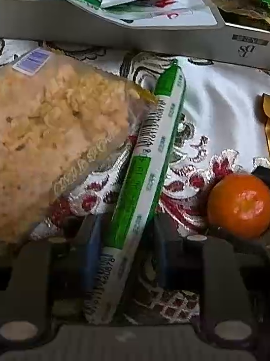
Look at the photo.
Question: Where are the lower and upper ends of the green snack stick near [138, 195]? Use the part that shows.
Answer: [95, 324] and [178, 65]

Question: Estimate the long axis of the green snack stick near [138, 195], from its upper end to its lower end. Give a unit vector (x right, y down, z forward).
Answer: (-0.26, 0.79, -0.55)

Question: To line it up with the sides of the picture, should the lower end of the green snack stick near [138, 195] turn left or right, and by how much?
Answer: turn it right by 18 deg

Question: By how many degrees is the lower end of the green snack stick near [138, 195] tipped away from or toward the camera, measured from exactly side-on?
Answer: toward by 36 deg

